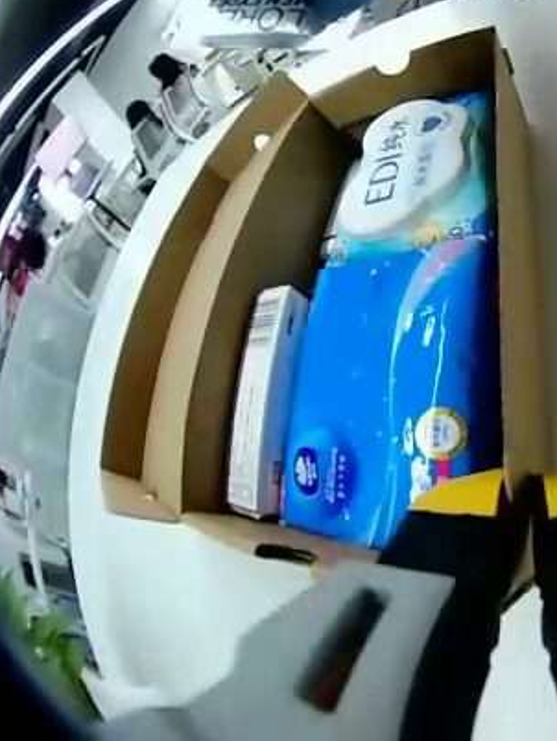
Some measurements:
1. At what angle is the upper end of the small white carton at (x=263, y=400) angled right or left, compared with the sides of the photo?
9 degrees right
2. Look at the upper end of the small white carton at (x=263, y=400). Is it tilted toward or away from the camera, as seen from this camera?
away from the camera
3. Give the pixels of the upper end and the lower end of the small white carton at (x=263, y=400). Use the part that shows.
(x=288, y=286) and (x=251, y=516)
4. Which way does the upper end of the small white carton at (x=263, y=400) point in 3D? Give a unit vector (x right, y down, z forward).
[0.21, -0.94, 0.26]
